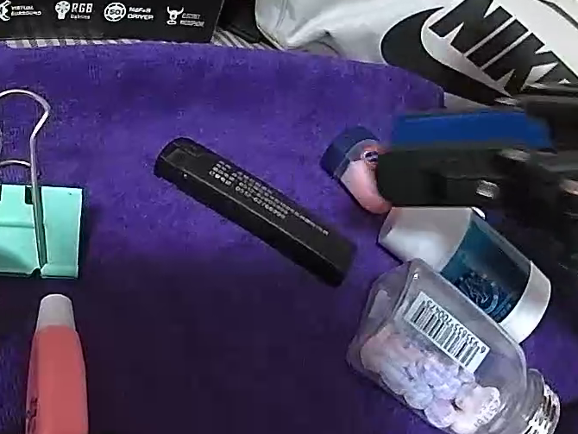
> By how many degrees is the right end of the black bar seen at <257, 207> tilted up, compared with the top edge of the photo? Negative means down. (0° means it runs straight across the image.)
-33
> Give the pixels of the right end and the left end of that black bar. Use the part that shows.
<348, 271> and <162, 148>
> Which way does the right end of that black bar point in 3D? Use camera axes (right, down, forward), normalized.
x=0.84, y=0.55, z=0.01
